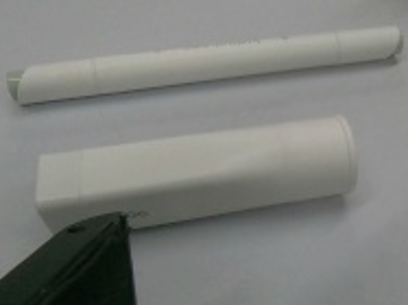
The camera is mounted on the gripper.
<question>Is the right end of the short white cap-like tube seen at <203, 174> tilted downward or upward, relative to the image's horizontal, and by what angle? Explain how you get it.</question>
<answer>Ends: right <355, 157>; left <34, 194>
Result: Up by 7 deg.</answer>
